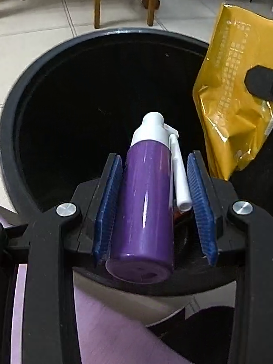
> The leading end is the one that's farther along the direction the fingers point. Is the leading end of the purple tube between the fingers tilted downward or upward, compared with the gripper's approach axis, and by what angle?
17 degrees up
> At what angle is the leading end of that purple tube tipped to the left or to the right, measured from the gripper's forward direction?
2 degrees right
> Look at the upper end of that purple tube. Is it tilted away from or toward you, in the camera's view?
away
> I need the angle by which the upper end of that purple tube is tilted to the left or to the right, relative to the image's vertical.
4 degrees right
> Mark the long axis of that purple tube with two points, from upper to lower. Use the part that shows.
x=150, y=140 and x=140, y=283
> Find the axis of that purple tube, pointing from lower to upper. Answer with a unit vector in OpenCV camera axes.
[0.09, -0.78, 0.62]
